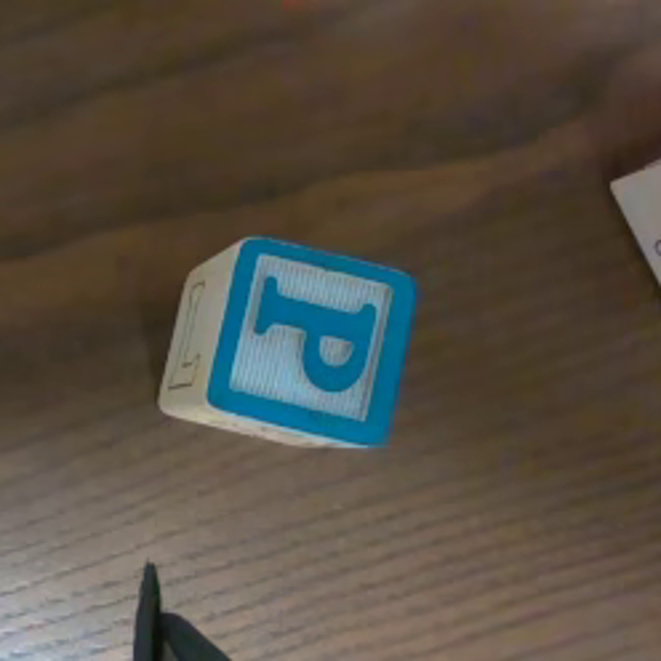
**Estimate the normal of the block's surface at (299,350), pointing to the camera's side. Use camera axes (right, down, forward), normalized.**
x=0.41, y=-0.11, z=-0.91

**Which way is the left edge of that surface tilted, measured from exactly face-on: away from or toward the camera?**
toward

